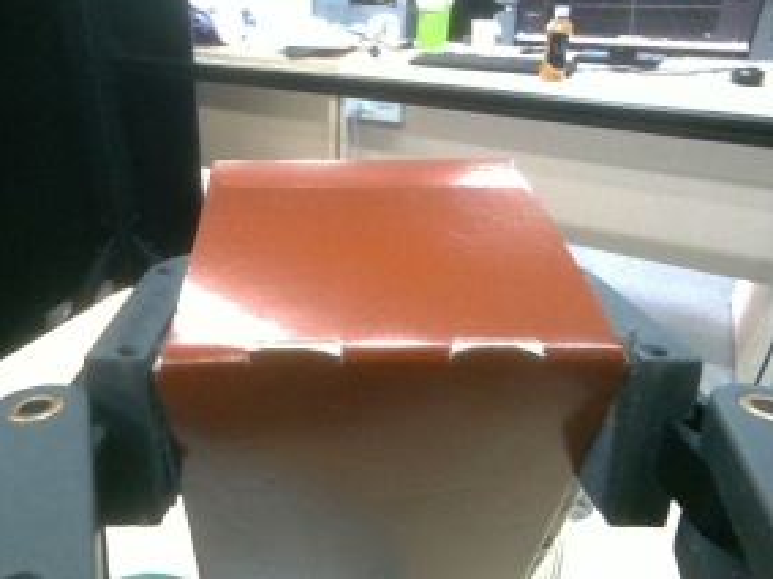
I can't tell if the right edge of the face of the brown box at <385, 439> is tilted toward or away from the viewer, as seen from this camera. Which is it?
Away
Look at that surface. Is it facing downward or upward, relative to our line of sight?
Down
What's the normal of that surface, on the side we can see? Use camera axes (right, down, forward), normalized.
x=0.13, y=0.59, z=-0.80
